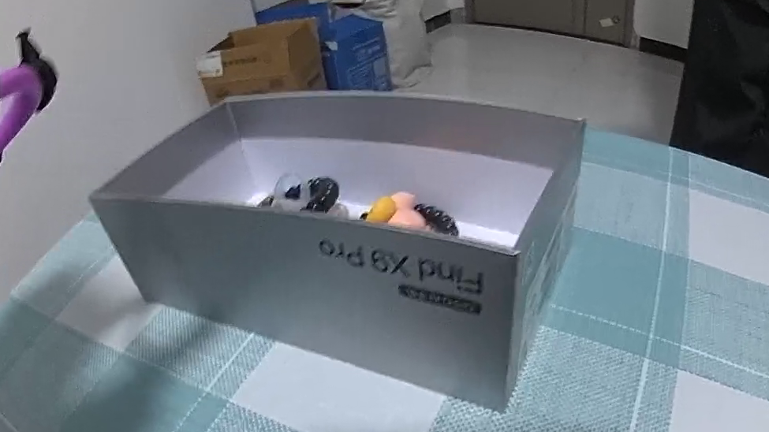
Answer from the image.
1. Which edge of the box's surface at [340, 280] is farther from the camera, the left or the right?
left
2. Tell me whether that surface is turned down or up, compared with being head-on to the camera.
down
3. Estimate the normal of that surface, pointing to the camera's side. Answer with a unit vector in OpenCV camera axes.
[-0.46, 0.52, -0.72]
